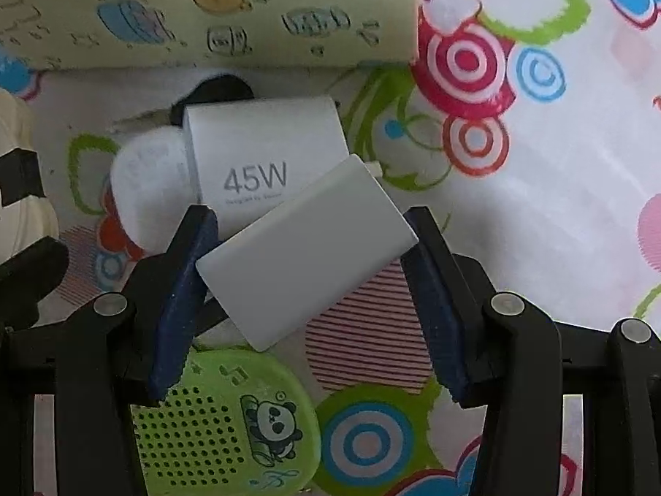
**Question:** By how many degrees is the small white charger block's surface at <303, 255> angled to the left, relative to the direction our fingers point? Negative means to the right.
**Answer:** 3

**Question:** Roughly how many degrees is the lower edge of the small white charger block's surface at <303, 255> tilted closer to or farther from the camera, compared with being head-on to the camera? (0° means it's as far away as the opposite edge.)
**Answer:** 5° farther

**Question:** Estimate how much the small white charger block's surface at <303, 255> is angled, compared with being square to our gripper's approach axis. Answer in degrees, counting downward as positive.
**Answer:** -30

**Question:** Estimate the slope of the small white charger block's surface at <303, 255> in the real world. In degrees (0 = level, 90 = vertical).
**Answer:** 8°

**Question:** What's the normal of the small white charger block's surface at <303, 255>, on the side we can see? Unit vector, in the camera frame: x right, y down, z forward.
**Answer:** (0.01, 0.06, -1.00)

